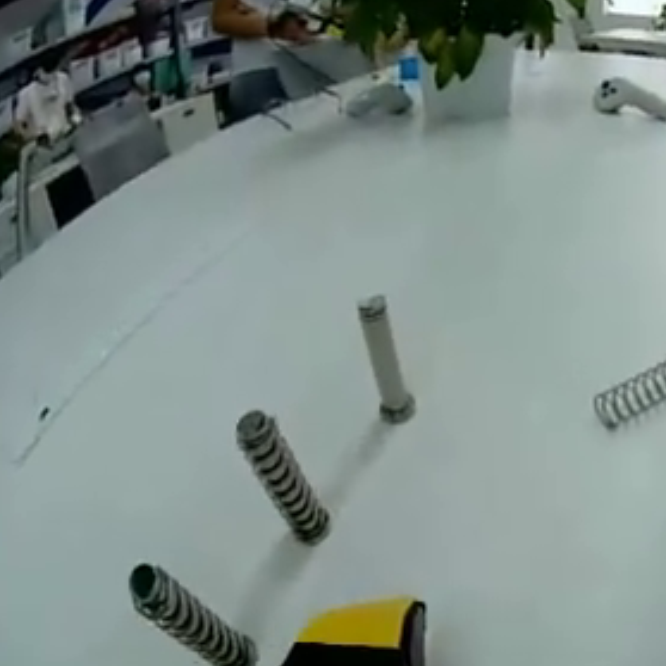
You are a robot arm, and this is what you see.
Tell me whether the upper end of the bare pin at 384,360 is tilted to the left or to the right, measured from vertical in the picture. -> To the left.
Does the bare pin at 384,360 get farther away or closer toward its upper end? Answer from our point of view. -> Closer.
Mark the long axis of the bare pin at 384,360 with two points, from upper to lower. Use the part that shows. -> 370,298 and 401,422
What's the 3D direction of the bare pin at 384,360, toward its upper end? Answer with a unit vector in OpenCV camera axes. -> (-0.25, -0.79, -0.55)
